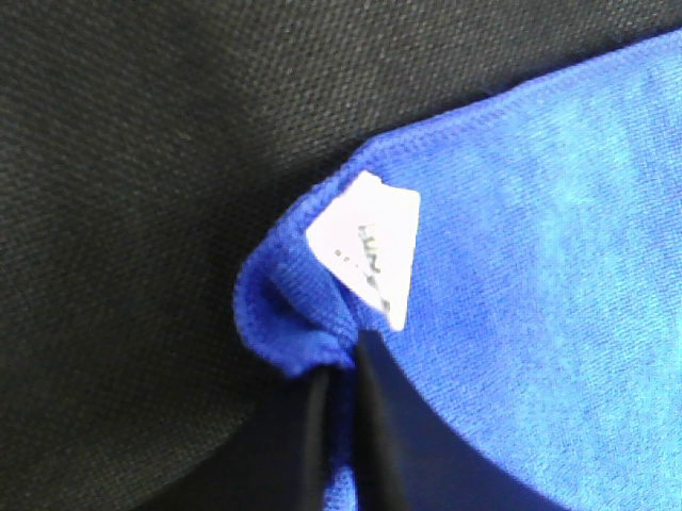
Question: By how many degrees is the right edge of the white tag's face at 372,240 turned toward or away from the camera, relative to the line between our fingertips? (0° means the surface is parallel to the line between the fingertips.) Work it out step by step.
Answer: Normal (right, down, forward): x=0.40, y=0.07, z=-0.91
Line between the fingertips: x=1.00, y=0.02, z=0.03
Result: away by 22 degrees

